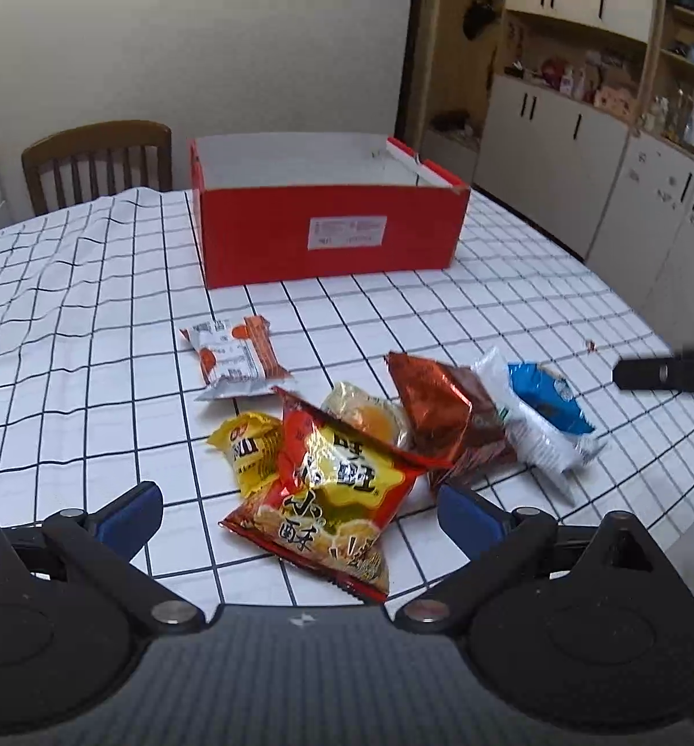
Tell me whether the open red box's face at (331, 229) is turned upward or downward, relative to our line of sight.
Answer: Downward.
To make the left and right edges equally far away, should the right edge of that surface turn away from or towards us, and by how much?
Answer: Turn it towards us by 20°.
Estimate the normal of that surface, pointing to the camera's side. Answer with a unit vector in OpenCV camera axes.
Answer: (0.31, 0.74, -0.60)
